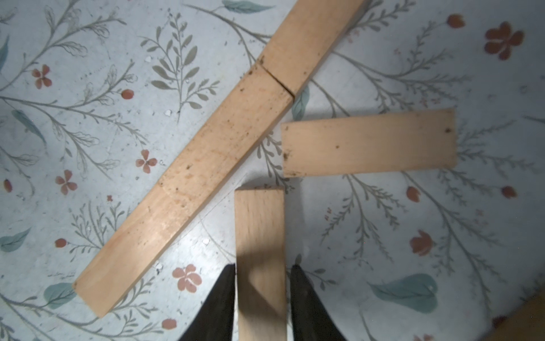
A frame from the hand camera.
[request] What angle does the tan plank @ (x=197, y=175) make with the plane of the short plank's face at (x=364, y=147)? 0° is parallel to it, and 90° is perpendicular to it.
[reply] 1°.
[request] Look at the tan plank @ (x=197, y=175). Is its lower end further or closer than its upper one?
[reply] Further.
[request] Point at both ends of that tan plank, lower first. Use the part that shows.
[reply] (x=85, y=308) and (x=277, y=79)
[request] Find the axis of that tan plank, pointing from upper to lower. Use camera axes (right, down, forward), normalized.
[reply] [-0.69, 0.72, 0.08]
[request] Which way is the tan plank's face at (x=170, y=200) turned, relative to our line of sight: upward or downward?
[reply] Down.
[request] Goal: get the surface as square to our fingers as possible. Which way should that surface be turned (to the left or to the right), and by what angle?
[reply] Turn it 5° right.
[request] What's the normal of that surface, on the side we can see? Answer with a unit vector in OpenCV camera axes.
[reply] [-0.04, 0.07, -1.00]
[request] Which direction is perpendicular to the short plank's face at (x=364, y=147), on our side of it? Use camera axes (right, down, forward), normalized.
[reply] [-0.06, 0.08, -1.00]
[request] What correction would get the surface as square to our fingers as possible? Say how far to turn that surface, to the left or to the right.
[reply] Turn it 6° right.
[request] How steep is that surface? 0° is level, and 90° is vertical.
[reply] 2°.
